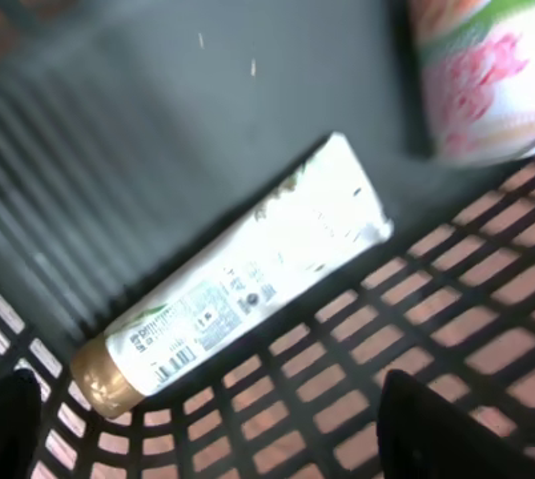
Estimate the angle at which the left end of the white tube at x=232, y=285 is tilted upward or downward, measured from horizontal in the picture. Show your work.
Ends: left x=86, y=398; right x=377, y=173
Result: Down by 38 deg.
